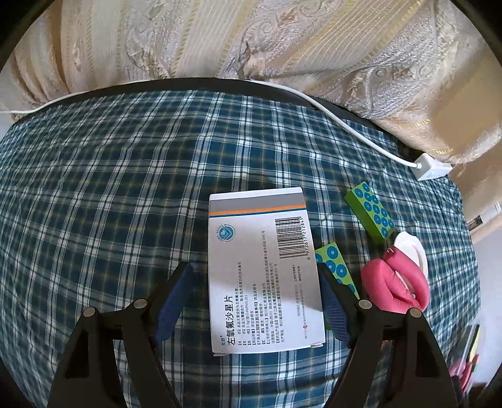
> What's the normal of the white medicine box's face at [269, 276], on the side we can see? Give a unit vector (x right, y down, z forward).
x=-0.05, y=-0.47, z=-0.88
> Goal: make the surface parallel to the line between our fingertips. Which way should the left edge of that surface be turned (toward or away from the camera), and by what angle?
turn it toward the camera by 3°
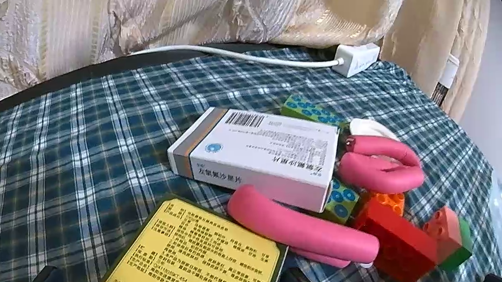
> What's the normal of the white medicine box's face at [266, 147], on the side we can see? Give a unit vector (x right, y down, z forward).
x=-0.03, y=-0.83, z=-0.55
